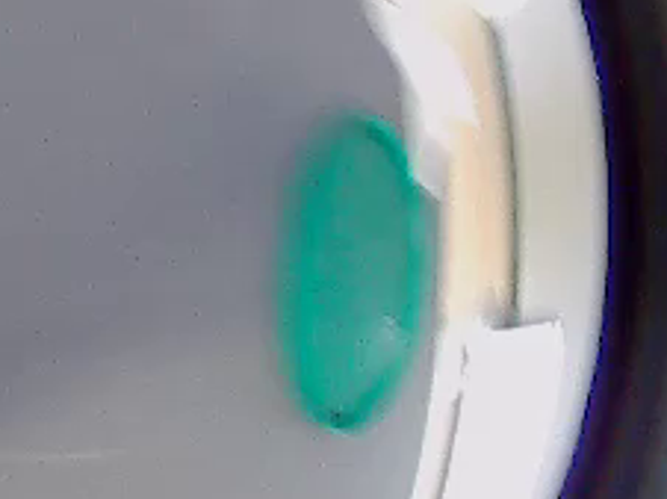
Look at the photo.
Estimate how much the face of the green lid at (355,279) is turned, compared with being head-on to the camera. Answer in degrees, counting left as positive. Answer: -54
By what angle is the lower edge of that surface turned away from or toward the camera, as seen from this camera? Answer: 0°
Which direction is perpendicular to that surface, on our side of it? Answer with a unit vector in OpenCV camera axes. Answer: [0.78, -0.03, -0.62]
